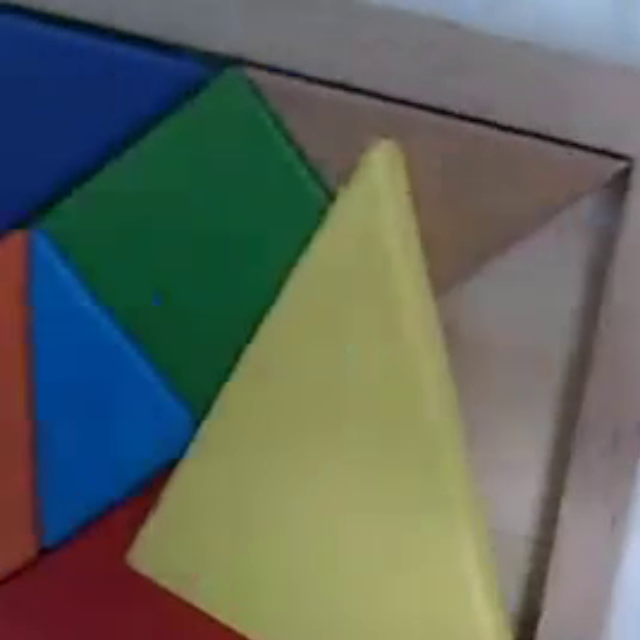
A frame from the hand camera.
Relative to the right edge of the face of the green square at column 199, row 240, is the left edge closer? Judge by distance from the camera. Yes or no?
No.
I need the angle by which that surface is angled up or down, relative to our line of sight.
Down by 10 degrees.
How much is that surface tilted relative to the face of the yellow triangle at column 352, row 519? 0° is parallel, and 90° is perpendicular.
4 degrees.
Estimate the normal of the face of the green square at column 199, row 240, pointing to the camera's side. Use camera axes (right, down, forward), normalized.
(-0.43, 0.19, -0.88)
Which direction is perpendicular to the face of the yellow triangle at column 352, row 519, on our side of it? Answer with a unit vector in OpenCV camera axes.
(-0.47, 0.25, -0.85)
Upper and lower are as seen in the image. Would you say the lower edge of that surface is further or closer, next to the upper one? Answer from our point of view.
Further.
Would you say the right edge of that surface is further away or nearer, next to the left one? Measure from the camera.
Nearer.
